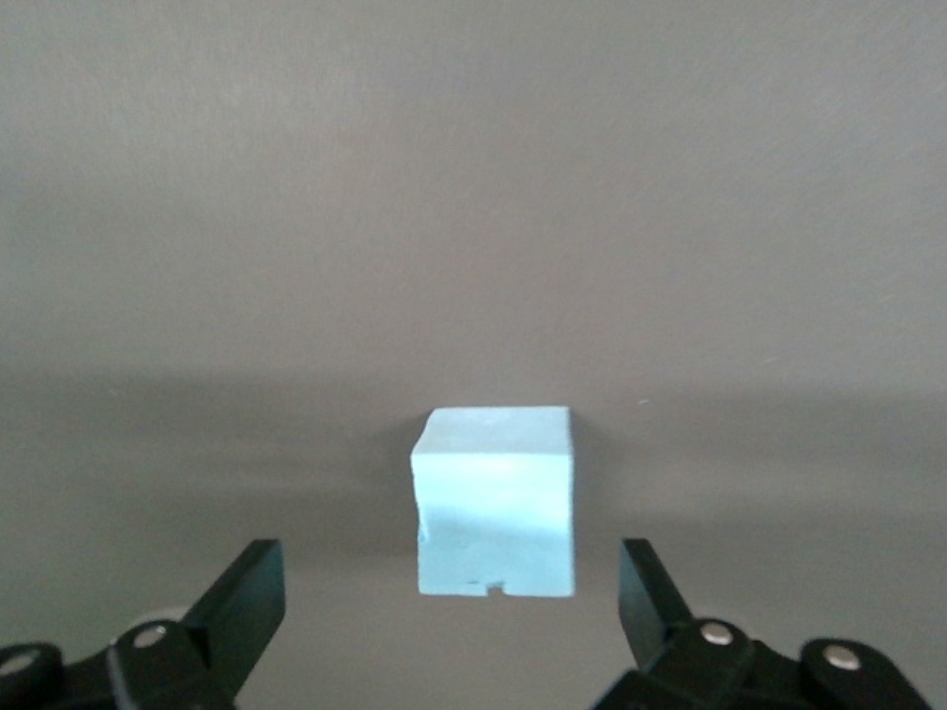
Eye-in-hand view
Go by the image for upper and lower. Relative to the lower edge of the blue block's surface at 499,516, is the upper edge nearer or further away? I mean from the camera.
Nearer.
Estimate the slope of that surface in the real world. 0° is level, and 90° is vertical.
3°.
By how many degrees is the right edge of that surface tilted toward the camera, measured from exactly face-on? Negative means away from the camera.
2
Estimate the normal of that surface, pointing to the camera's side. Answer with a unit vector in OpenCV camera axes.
x=-0.08, y=0.14, z=-0.99
